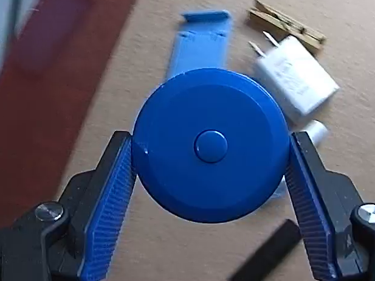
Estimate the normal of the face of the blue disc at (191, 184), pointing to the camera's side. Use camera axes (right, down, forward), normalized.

x=-0.09, y=-0.02, z=-1.00

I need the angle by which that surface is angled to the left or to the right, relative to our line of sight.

5 deg to the left.

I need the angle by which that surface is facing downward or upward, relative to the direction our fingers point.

31 deg upward.

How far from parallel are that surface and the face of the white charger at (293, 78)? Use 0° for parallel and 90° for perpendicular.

12 deg.

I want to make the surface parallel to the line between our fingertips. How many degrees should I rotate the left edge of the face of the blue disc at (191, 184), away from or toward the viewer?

Turn it 2 deg toward the viewer.

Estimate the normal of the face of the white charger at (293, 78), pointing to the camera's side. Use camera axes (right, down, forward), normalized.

x=-0.07, y=-0.22, z=-0.97

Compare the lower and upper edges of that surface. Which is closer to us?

The lower edge.

